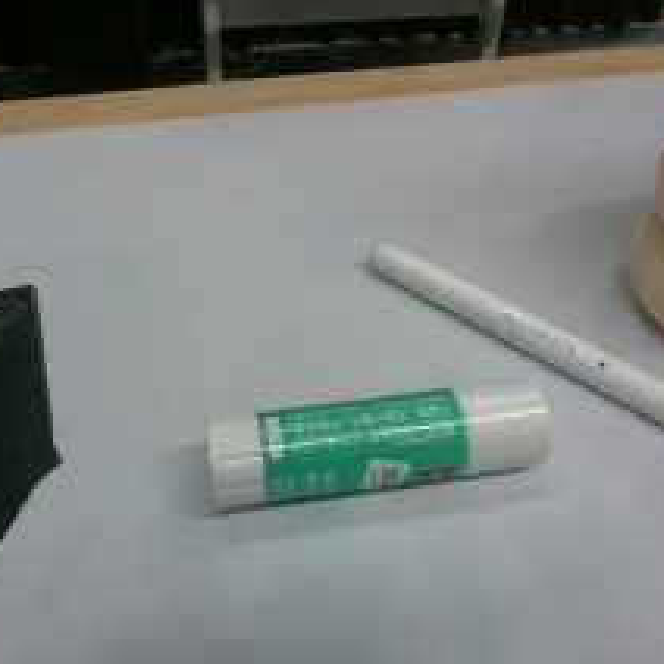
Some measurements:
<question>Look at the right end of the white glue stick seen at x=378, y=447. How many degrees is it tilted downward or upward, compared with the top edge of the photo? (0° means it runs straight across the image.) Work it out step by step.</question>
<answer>Ends: right x=551, y=422; left x=208, y=470
Result: Up by 8 degrees</answer>
